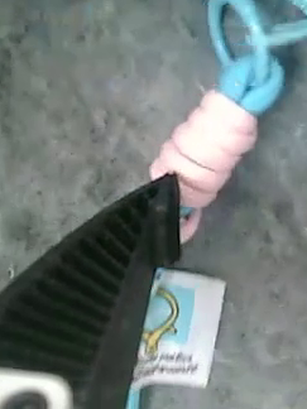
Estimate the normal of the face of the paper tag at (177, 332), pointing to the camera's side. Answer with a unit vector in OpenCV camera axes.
x=-0.03, y=0.35, z=-0.94
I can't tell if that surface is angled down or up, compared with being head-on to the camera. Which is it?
Down
